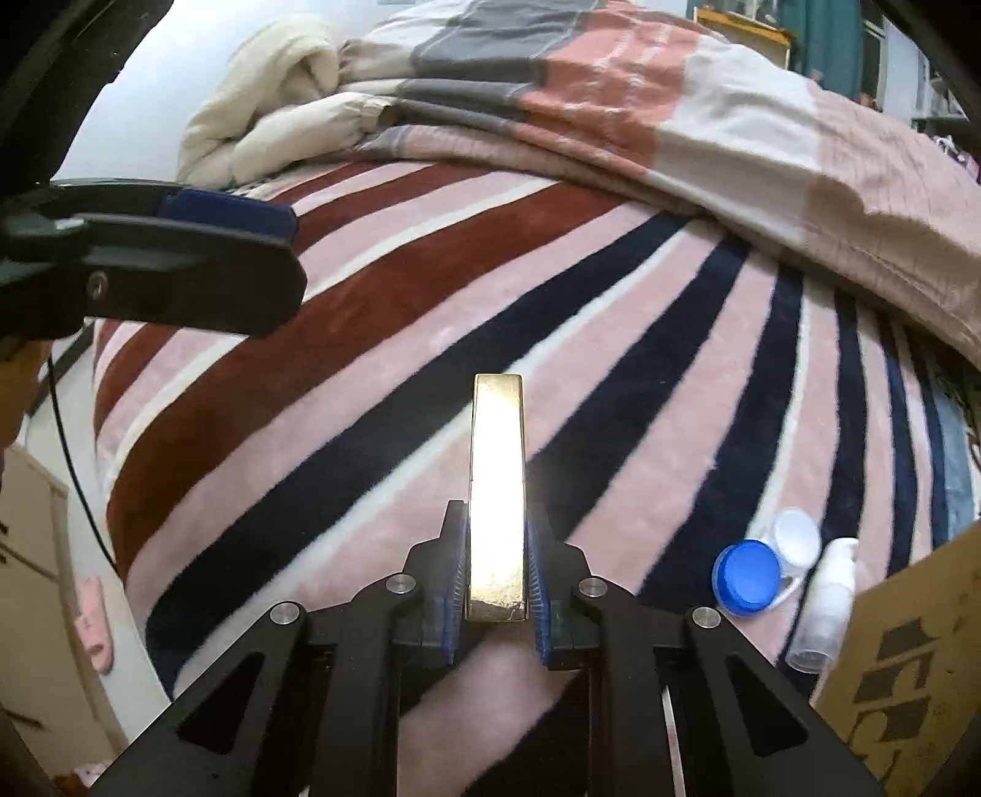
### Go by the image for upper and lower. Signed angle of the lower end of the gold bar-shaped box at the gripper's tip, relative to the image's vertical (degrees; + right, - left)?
-1

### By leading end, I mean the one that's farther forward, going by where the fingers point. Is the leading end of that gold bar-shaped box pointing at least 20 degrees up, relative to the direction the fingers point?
yep

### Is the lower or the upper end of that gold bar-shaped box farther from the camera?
upper

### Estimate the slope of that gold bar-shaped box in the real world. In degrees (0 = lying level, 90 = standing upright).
4 degrees

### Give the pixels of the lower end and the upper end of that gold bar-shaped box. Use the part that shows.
<494, 621> and <499, 374>

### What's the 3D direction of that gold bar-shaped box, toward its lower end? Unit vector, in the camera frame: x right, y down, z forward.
x=-0.03, y=0.82, z=-0.57

